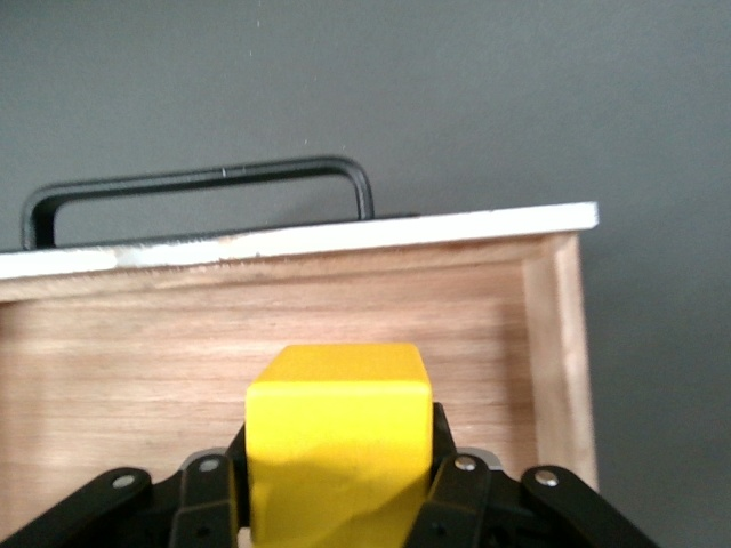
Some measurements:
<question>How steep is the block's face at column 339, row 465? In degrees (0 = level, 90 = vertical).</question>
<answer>2°</answer>
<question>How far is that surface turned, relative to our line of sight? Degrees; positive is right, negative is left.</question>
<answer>-6</answer>
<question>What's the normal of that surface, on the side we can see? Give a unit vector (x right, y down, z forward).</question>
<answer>x=-0.04, y=0.04, z=-1.00</answer>
